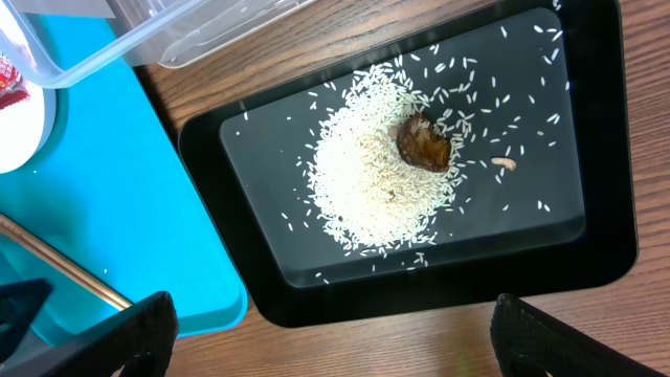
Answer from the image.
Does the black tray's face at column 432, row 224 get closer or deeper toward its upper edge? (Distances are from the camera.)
closer
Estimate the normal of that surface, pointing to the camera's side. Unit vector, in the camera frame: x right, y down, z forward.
[-0.19, 0.38, -0.91]
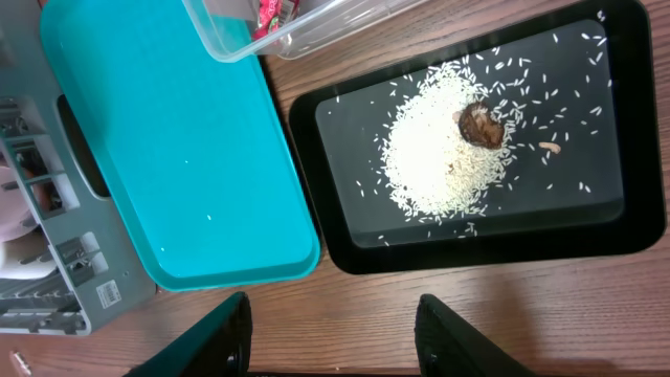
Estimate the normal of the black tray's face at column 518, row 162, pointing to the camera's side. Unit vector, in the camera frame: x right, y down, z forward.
[-0.35, 0.30, -0.89]
